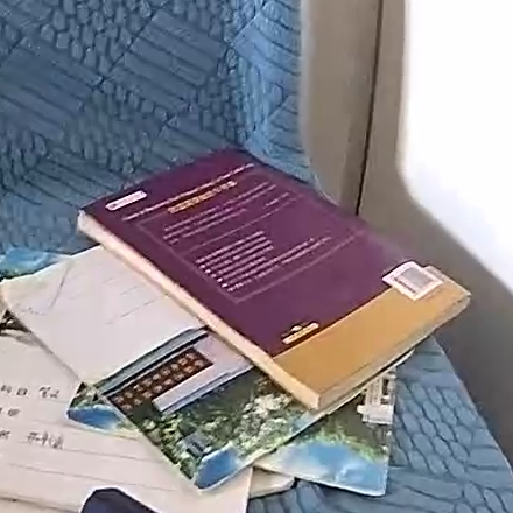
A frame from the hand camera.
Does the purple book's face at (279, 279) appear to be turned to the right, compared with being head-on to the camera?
yes
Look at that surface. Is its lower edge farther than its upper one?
no
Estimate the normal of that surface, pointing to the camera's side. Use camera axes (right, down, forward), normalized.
x=0.11, y=-0.80, z=-0.58
